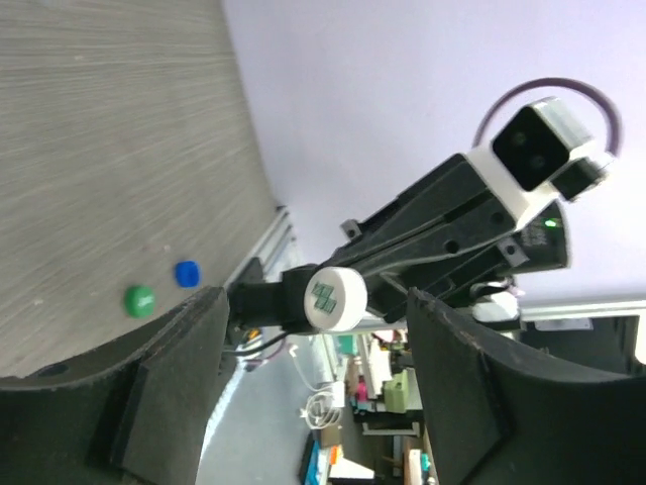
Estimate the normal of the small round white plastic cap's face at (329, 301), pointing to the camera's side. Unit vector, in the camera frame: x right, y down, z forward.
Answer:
(-0.71, -0.14, -0.69)
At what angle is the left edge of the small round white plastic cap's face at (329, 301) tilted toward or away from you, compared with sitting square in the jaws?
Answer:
away by 46 degrees
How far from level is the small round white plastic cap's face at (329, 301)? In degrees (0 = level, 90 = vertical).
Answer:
60 degrees
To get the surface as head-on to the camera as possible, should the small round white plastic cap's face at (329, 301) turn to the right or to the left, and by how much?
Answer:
turn it right by 45 degrees
